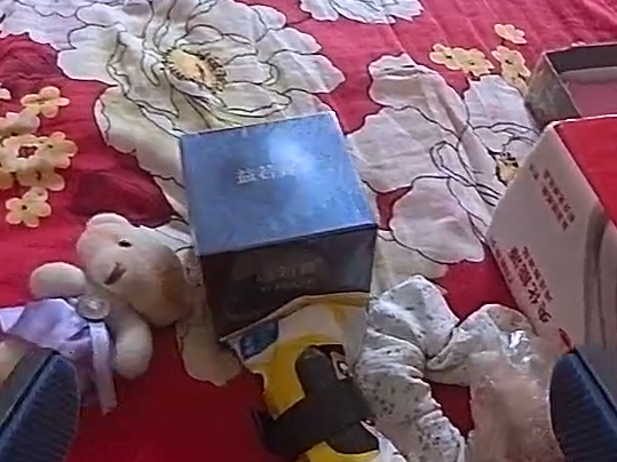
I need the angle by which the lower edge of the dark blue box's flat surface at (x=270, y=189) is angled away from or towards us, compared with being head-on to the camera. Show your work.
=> Normal (right, down, forward): x=0.01, y=-0.62, z=-0.78
Result: 42 deg towards.
